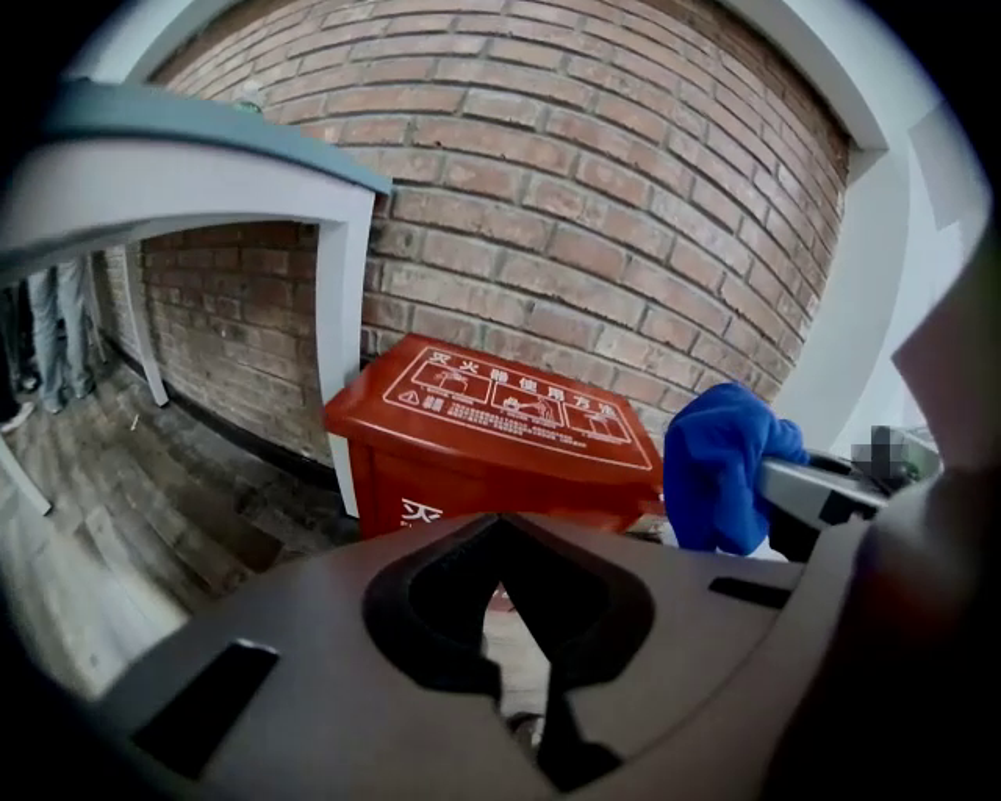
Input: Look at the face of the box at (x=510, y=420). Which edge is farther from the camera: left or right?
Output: Right
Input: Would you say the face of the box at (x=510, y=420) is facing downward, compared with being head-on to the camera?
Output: No
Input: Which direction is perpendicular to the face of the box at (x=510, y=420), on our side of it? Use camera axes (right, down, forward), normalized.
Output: (0.27, -0.77, -0.58)
